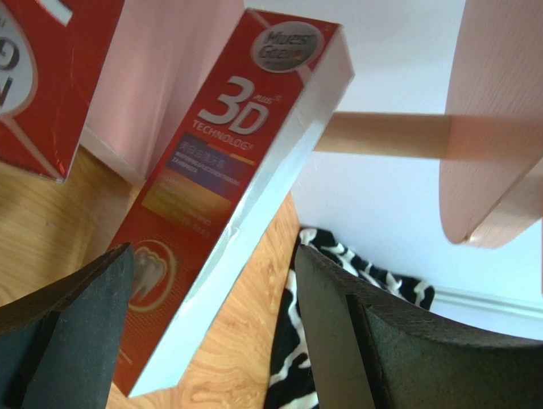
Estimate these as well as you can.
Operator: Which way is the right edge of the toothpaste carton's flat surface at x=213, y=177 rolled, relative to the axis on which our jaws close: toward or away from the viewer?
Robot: toward the viewer
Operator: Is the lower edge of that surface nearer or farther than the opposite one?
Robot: nearer
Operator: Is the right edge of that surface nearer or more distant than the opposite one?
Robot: nearer
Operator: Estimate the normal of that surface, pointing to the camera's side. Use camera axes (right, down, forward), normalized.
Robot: (-0.25, -0.22, -0.94)
